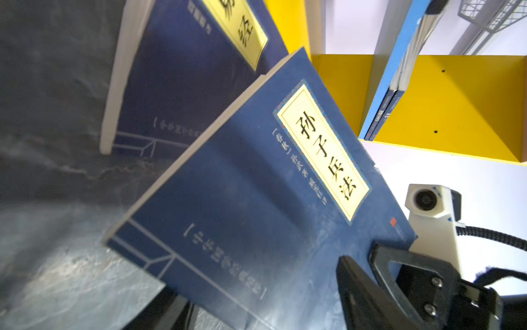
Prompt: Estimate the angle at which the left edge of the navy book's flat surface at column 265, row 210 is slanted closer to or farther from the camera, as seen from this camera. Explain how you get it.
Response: Normal (right, down, forward): x=0.60, y=0.01, z=-0.80
Result: Closer by 38°.

